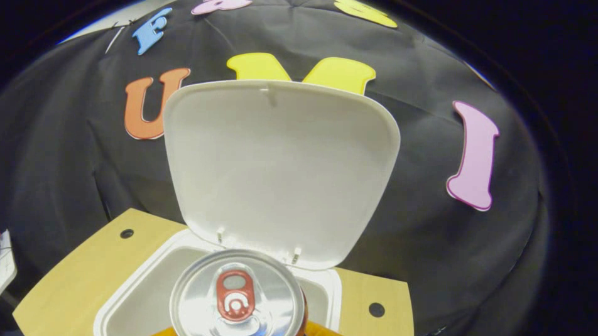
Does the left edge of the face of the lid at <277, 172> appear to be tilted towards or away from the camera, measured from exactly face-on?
Away from the camera.
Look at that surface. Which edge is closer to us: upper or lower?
The upper edge.
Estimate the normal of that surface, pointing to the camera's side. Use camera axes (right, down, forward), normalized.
[-0.14, 0.31, -0.94]
